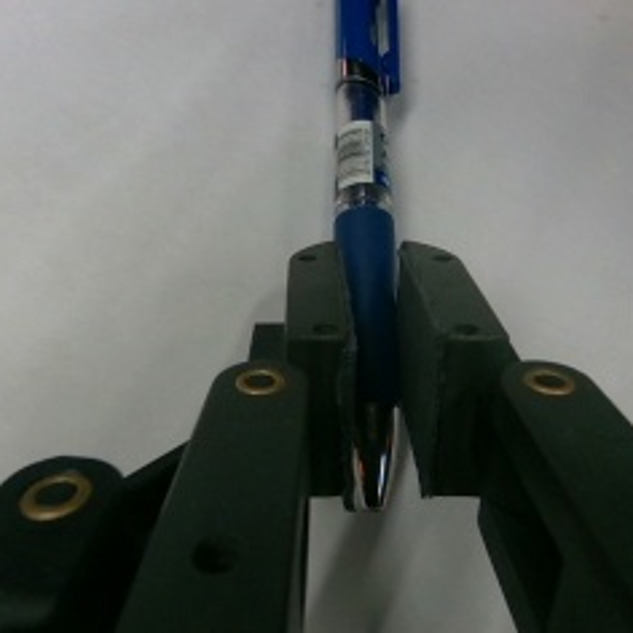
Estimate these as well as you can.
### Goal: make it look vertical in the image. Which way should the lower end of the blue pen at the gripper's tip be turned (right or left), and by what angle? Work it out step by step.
Ends: lower column 377, row 508; upper column 359, row 0
Result: Turn it left by 2°

